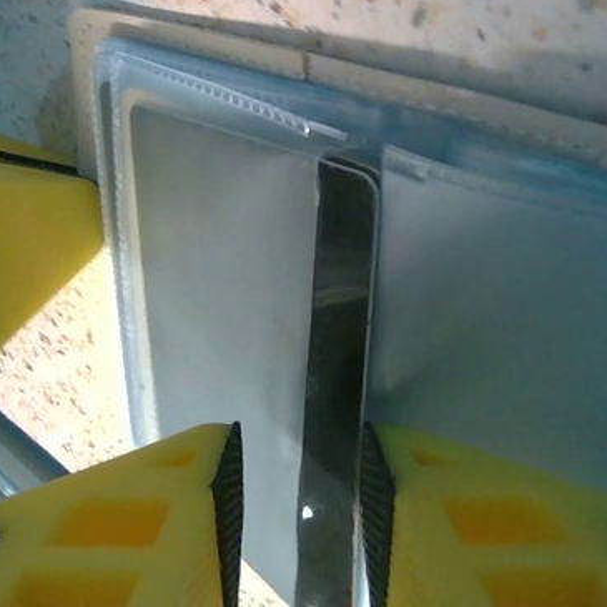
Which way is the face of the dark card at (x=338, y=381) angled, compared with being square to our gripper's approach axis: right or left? Left
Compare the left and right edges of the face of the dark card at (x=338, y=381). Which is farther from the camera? Left
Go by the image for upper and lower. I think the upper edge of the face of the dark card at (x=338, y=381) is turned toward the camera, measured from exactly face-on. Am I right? Yes
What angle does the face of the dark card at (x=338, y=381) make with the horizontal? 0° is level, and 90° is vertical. 2°
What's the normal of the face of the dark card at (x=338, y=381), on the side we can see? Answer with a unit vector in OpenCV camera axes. x=-0.63, y=0.37, z=-0.69
